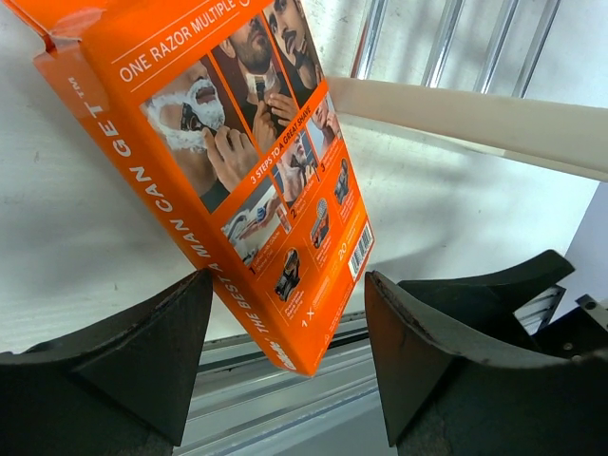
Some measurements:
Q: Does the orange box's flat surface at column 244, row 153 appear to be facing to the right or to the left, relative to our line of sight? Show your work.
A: Normal (right, down, forward): [0.82, 0.09, -0.56]
Result: to the right
